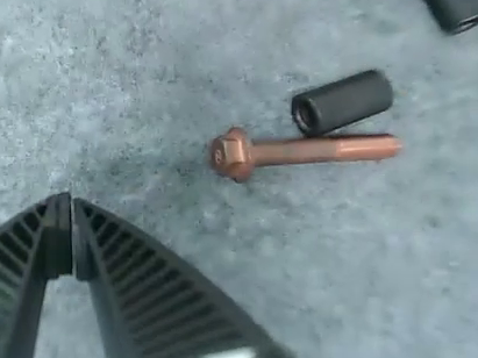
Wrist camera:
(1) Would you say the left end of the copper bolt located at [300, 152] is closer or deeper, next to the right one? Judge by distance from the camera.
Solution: Closer.
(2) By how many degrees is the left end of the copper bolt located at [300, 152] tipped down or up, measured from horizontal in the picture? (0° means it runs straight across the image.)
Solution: 3 degrees down.
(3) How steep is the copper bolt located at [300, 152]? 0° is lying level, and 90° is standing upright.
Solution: 6 degrees.
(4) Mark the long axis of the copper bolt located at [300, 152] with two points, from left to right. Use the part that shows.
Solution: [210, 157] and [400, 146]
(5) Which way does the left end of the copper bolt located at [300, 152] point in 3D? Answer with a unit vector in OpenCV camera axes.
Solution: x=-0.89, y=0.08, z=-0.45
